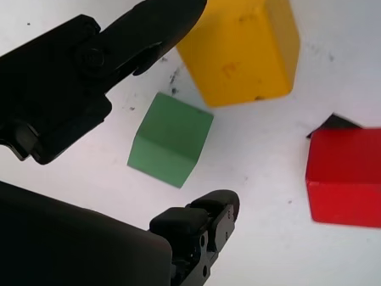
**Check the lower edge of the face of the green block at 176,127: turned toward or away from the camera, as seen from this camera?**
Toward the camera.

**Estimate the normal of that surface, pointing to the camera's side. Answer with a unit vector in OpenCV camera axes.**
x=0.29, y=-0.56, z=-0.77

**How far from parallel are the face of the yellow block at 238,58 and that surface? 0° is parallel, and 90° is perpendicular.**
90°.

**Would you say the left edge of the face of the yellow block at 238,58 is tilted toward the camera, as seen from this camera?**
No.

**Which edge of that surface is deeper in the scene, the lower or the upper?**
The lower edge.

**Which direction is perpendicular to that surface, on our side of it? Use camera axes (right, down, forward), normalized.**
x=-0.29, y=0.72, z=-0.63

